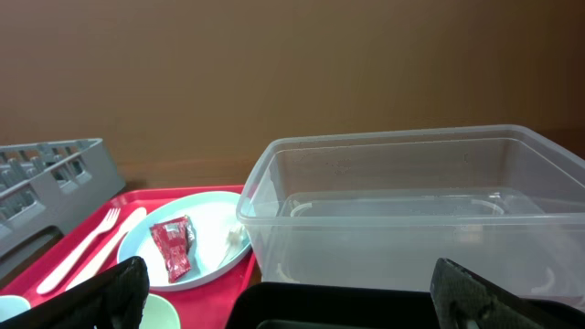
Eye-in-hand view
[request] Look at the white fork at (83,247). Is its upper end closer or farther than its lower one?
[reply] farther
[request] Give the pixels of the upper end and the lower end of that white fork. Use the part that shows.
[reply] (120,209) and (38,293)
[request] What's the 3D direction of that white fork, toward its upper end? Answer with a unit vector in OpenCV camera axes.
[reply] (0.06, -0.46, 0.89)
